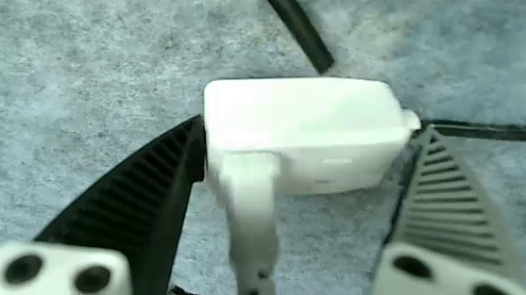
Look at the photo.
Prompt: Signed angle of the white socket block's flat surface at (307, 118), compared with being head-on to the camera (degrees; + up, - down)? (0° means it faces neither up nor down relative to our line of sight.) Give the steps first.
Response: Normal (right, down, forward): [-0.03, -0.30, -0.95]
Result: 21

